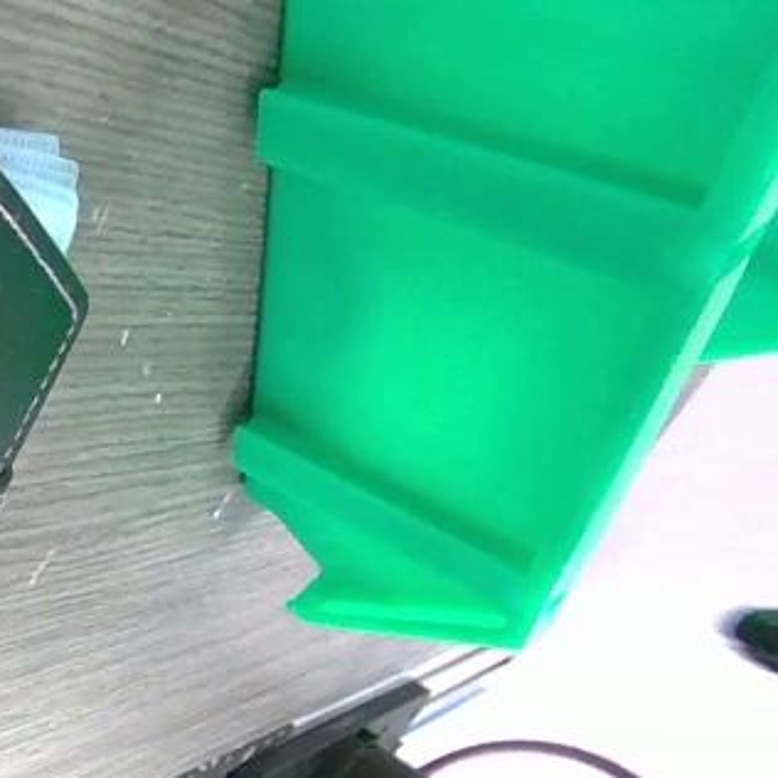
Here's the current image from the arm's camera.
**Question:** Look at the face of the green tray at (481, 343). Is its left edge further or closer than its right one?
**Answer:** further

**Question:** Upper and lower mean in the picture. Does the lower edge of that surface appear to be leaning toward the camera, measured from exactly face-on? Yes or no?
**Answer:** no

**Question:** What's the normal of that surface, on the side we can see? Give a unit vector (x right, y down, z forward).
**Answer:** [-0.65, 0.49, -0.57]

